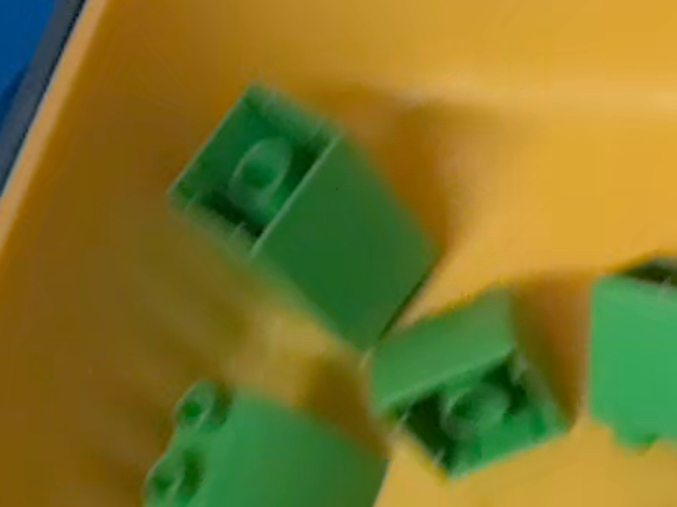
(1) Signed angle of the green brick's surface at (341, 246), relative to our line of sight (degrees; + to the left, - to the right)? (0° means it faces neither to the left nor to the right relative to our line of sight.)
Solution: -38
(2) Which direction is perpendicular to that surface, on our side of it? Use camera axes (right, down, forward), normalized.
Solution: [0.58, 0.30, -0.76]
